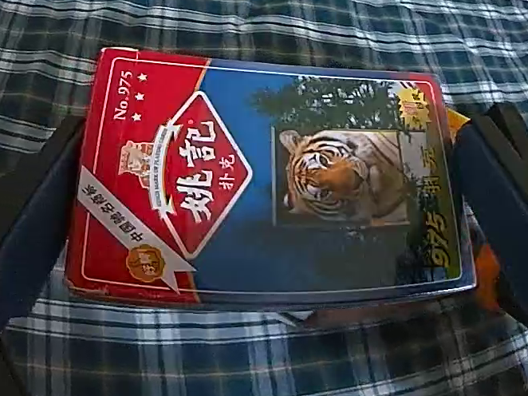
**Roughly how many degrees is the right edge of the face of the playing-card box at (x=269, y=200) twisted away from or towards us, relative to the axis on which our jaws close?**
away by 7°

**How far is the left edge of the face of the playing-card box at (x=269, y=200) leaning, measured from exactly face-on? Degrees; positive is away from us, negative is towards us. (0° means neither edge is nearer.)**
-8

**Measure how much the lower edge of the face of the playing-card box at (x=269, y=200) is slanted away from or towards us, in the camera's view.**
towards by 15°

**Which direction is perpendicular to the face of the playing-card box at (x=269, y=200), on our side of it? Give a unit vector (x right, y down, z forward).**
x=0.12, y=-0.26, z=-0.96

